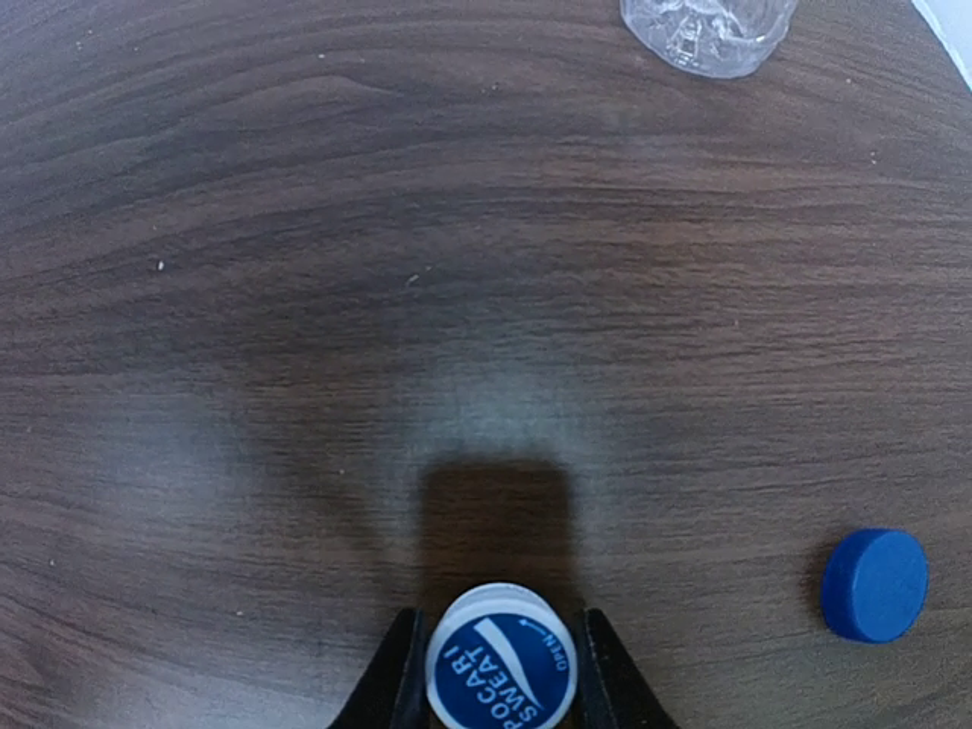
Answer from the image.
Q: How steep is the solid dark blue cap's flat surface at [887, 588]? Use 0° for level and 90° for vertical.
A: 5°.
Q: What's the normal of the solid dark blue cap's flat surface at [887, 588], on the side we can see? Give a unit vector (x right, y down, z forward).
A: (-0.08, -0.31, -0.95)
